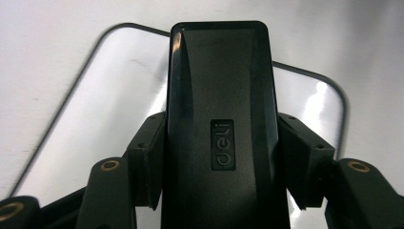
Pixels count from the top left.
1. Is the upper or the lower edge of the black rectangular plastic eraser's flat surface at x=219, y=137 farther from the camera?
Upper.
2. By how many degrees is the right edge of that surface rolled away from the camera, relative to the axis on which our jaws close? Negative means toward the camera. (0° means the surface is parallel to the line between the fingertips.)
-1
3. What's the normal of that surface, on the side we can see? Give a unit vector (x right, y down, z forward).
(-0.02, -0.25, -0.97)
